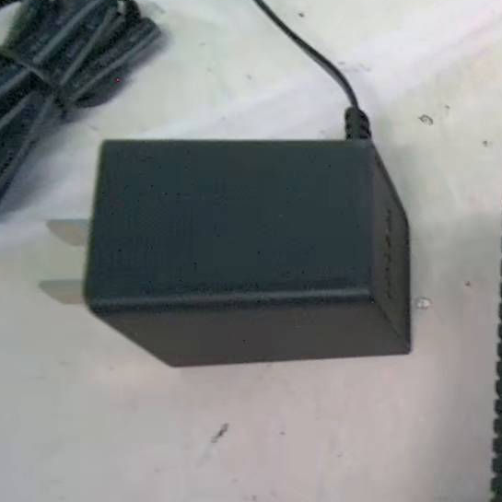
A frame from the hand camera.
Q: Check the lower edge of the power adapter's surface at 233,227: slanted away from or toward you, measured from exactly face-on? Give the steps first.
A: Normal (right, down, forward): [-0.42, -0.49, -0.77]
Result: toward
